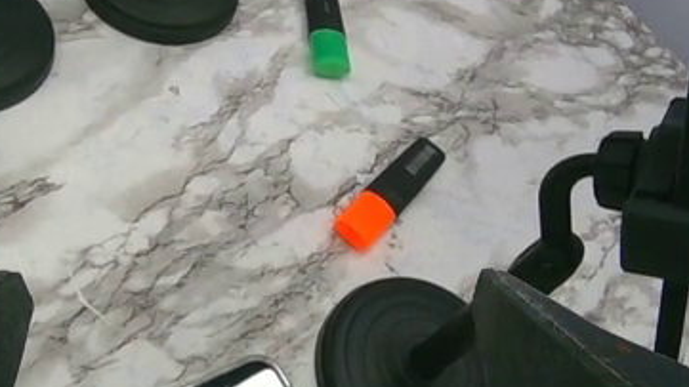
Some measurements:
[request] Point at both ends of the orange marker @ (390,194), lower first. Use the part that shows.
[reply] (347,242) and (435,145)
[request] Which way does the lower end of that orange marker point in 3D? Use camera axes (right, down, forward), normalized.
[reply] x=-0.53, y=0.55, z=-0.65
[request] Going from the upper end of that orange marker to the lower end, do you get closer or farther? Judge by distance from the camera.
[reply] Closer.
